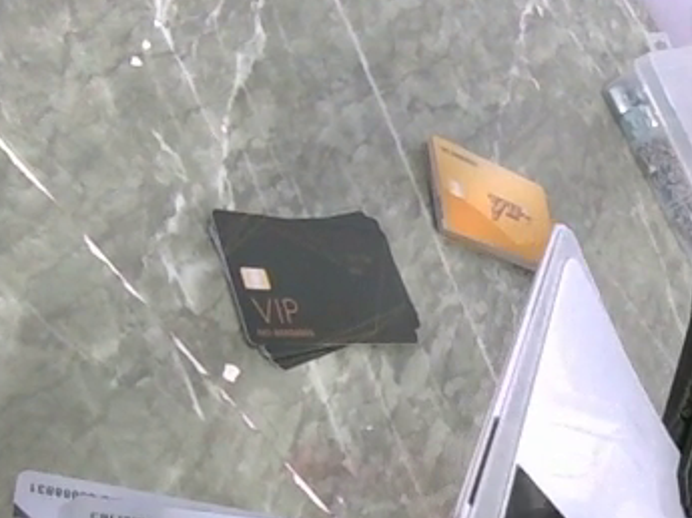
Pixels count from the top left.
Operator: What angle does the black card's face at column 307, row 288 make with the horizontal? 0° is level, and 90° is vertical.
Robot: 1°
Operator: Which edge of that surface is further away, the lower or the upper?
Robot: the upper edge
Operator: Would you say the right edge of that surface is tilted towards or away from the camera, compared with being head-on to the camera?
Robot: away from the camera
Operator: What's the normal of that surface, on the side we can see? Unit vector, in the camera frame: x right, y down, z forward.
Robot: [0.62, -0.43, -0.65]
